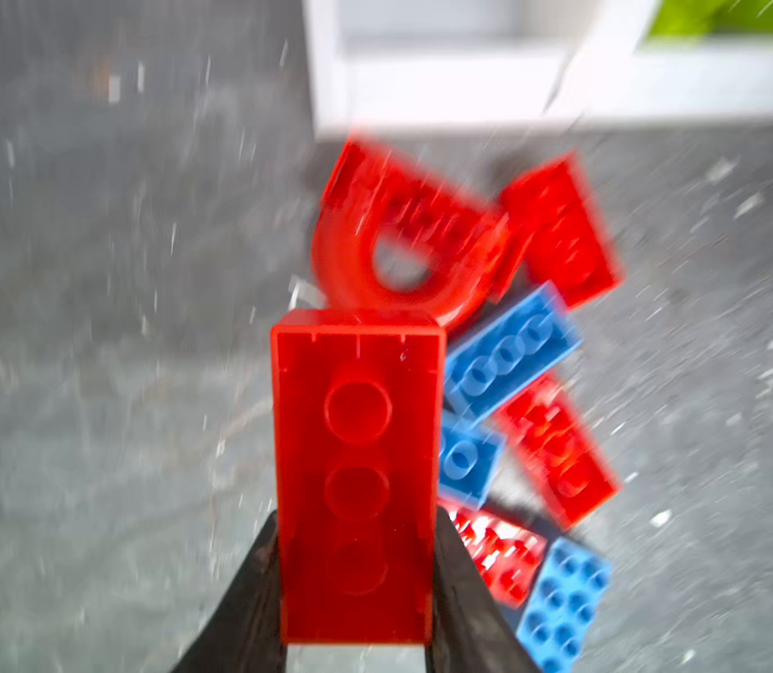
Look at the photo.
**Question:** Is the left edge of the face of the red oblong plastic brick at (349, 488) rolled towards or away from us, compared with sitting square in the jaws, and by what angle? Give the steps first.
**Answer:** Normal (right, down, forward): x=0.05, y=0.14, z=-0.99
Line between the fingertips: x=1.00, y=-0.01, z=0.08
Result: Away by 2 degrees.

